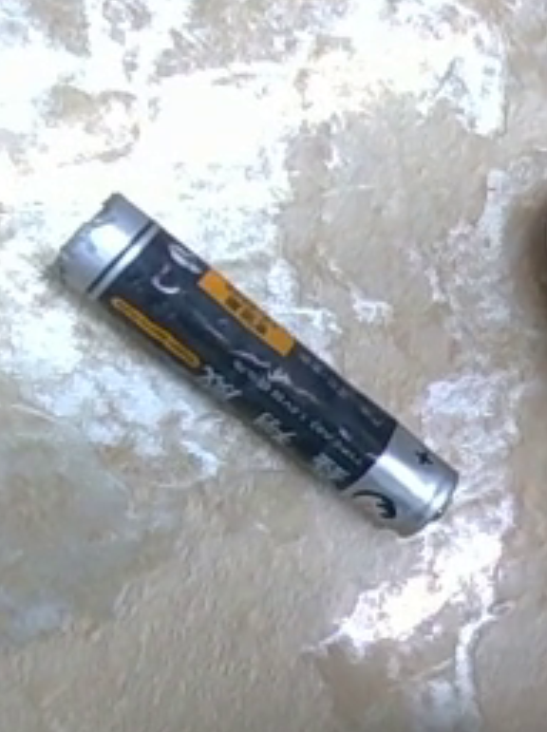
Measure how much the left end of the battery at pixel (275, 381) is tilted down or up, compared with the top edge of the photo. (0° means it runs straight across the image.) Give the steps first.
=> Ends: left (86, 223); right (437, 517)
Result: 40 degrees up
